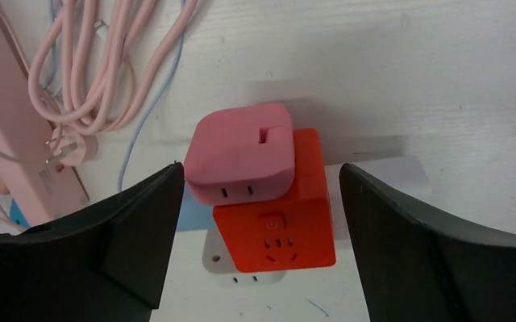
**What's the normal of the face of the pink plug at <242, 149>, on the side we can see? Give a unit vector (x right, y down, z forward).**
(-0.19, -0.71, -0.67)

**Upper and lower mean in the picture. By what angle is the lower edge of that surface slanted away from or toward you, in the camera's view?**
toward by 49°

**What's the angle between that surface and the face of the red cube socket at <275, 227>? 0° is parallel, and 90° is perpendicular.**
84°

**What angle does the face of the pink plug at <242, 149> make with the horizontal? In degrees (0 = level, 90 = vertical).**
68°

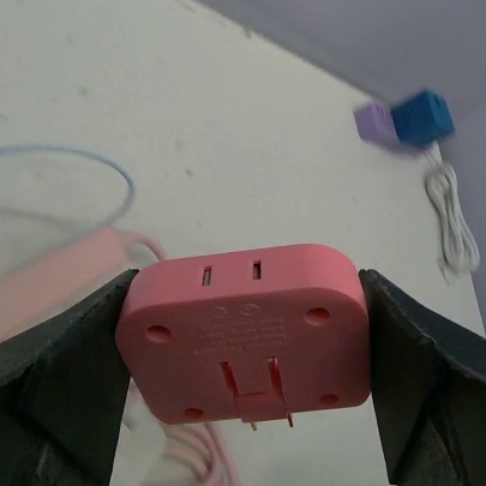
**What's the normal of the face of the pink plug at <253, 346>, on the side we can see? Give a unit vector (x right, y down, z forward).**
(-0.04, 0.61, -0.79)

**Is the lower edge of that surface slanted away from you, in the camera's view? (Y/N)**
Y

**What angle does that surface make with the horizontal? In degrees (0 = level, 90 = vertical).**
68°

